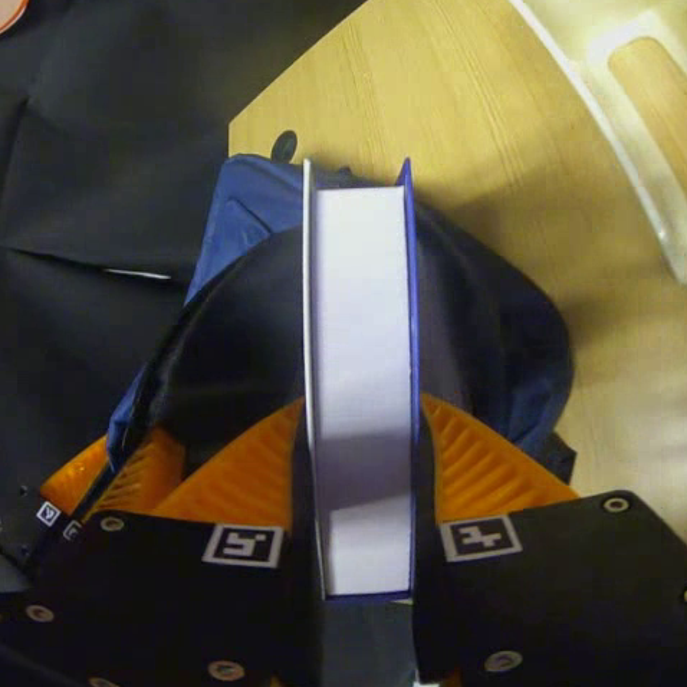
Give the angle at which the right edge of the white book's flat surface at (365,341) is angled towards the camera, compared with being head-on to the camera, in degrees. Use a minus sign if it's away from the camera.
-3
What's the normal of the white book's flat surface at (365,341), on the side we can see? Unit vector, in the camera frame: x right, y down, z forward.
(0.00, 0.03, -1.00)
